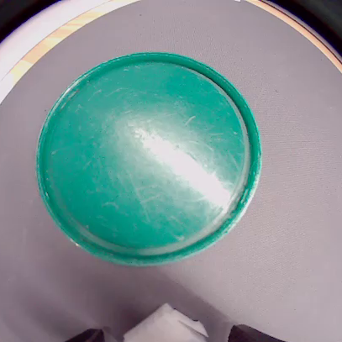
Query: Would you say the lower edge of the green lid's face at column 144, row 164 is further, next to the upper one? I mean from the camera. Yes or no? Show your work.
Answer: Normal (right, down, forward): [0.05, -0.19, -0.98]
Result: No
